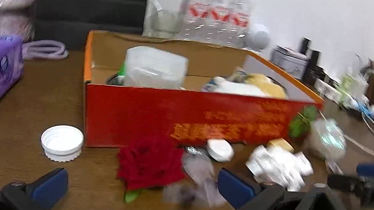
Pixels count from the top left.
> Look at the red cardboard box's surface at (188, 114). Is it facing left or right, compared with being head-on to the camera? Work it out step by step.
Normal (right, down, forward): [0.31, 0.53, -0.79]
Result: Right
